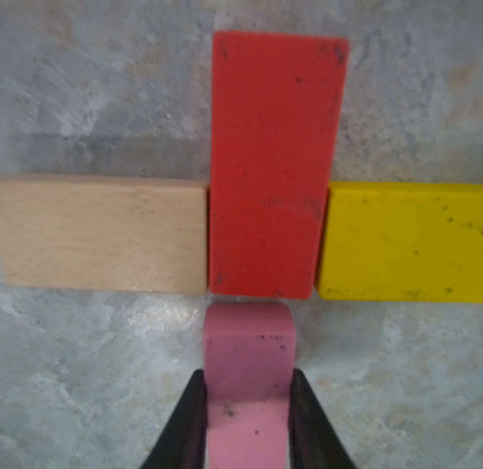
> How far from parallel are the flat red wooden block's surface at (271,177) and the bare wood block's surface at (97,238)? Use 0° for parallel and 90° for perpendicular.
1 deg.
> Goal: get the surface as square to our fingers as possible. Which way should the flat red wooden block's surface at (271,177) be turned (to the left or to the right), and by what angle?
0 deg.
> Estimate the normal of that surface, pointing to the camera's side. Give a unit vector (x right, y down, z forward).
x=-0.05, y=0.33, z=-0.94
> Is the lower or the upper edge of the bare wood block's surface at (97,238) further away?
The lower edge.
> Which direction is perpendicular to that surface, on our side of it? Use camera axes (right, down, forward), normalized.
x=-0.04, y=0.34, z=-0.94
